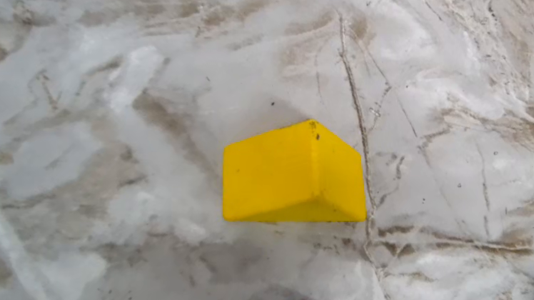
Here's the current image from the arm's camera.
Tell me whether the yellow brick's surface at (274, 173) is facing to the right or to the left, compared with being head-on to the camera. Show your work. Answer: Normal (right, down, forward): x=-0.58, y=-0.29, z=-0.76
Result: left
